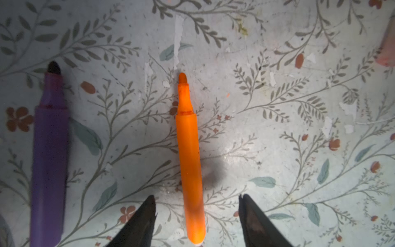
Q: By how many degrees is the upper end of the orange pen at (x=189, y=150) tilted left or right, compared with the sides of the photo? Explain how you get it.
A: Ends: upper (x=181, y=72); lower (x=198, y=245)
Result: 5° left
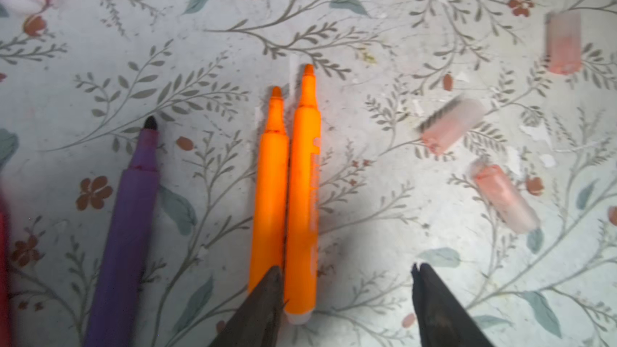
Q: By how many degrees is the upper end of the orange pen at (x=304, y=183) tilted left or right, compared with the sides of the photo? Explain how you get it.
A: Ends: upper (x=309, y=64); lower (x=298, y=324)
Result: 2° right
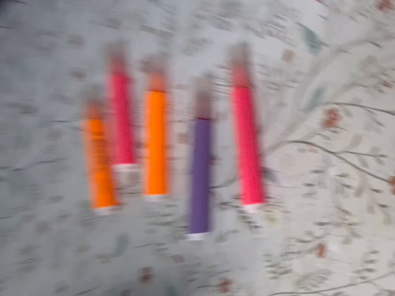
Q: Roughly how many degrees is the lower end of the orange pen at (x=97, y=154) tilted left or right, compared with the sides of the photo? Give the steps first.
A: Ends: lower (x=104, y=214); upper (x=90, y=92)
Result: 6° right
